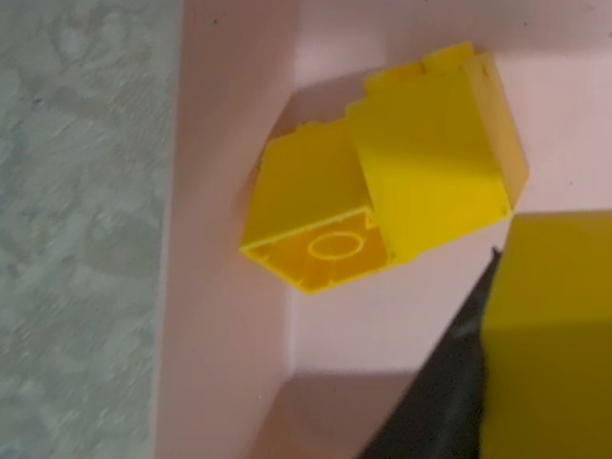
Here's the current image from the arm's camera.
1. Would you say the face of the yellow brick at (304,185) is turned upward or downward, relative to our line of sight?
up
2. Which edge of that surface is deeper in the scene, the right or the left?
left
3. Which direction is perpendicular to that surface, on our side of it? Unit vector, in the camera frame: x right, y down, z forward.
x=-0.47, y=-0.40, z=-0.79
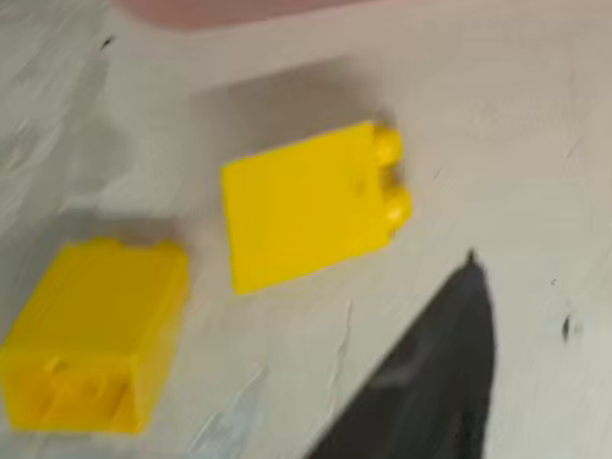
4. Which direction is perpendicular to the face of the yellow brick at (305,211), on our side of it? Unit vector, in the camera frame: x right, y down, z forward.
x=-0.19, y=0.10, z=-0.98
